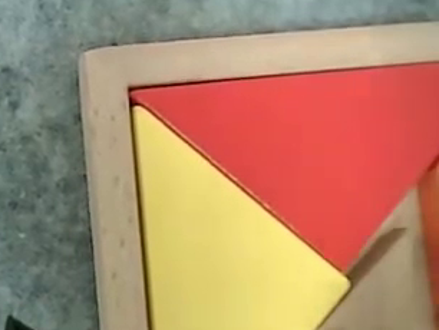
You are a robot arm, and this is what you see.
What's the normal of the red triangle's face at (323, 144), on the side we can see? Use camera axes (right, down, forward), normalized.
[0.37, -0.14, -0.92]
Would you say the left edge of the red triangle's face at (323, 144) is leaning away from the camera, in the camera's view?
nope
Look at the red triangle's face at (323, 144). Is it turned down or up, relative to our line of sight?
up
